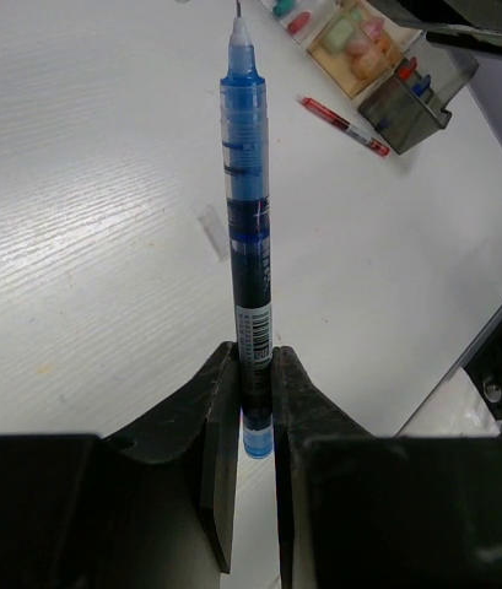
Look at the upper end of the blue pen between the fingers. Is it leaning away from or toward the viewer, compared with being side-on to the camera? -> toward
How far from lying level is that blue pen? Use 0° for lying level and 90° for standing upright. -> 38°
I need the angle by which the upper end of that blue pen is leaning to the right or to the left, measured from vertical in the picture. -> 2° left
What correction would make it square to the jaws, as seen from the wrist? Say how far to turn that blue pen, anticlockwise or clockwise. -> 0°
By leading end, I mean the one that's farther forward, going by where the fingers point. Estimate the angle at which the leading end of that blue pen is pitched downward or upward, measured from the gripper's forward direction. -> 68° up
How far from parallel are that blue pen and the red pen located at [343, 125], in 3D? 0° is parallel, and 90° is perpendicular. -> 59°
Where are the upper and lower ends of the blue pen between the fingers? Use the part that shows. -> [239, 1] and [258, 458]
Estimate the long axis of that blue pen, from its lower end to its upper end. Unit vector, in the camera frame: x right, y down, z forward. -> (-0.04, -0.88, -0.48)
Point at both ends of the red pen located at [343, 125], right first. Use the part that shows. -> [387, 153] and [298, 96]
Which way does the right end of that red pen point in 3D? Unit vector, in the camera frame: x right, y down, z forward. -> (0.85, 0.33, 0.40)
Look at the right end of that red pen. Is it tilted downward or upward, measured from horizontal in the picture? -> down
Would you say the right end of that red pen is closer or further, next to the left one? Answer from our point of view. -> further
